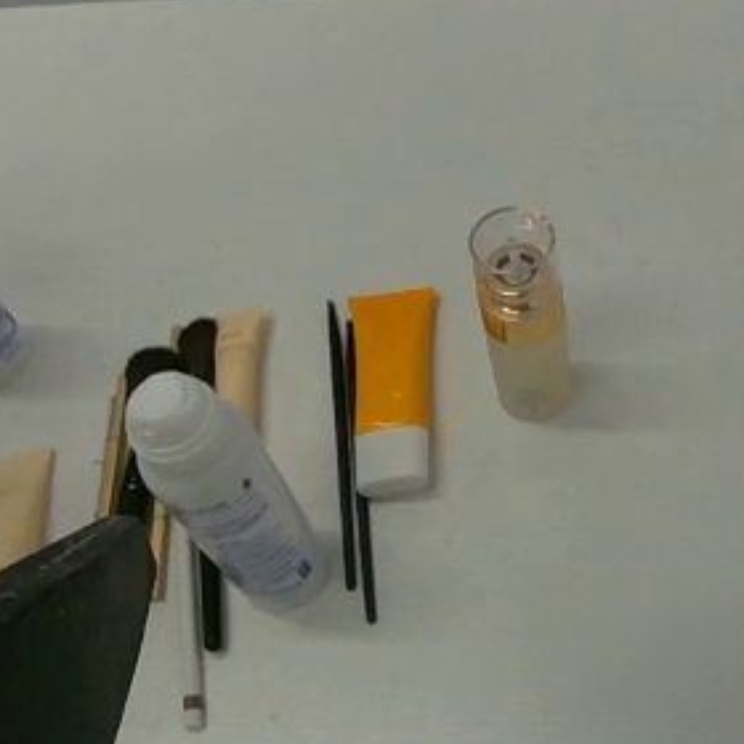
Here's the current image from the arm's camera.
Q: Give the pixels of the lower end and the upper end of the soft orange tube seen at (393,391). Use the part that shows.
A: (394,495) and (393,287)
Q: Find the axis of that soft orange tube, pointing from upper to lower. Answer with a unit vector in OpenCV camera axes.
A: (-0.01, 0.79, -0.61)
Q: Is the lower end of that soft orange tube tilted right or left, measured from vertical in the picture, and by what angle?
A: 0°.
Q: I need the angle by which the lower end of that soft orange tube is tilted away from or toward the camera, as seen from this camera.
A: Toward by 37°.
